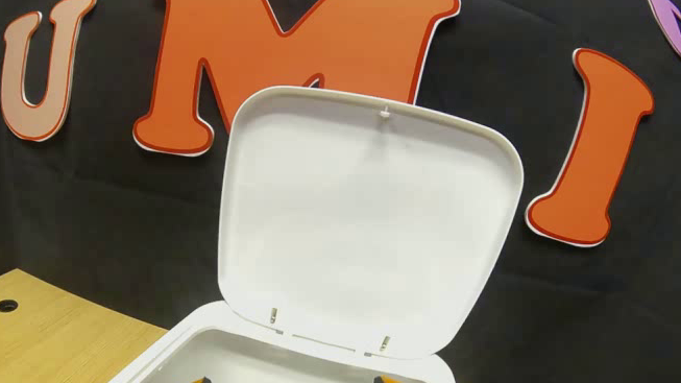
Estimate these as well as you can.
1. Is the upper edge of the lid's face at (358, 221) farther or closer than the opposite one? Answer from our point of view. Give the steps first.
Normal (right, down, forward): [-0.17, 0.20, -0.96]
Result: Closer.
